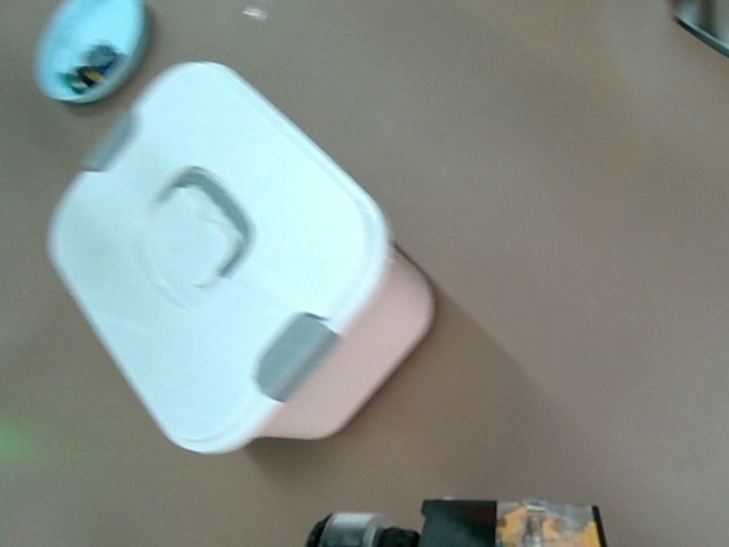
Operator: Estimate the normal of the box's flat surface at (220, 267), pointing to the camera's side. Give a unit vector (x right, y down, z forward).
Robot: [-0.53, -0.34, -0.78]
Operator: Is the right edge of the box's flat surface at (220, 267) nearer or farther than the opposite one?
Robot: Nearer.
